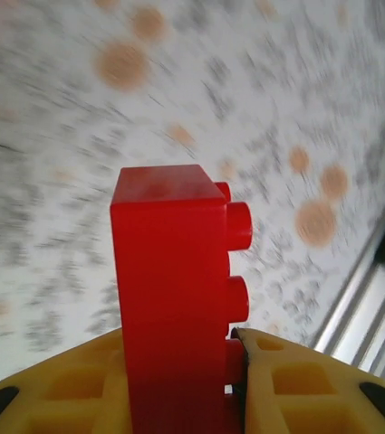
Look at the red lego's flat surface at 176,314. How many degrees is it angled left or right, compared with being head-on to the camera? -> 8° right.
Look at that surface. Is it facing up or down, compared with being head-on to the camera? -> Down.
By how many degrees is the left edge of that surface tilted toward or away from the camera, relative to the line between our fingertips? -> 8° toward the camera.
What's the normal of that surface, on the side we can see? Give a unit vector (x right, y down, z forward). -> (0.16, 0.27, -0.95)
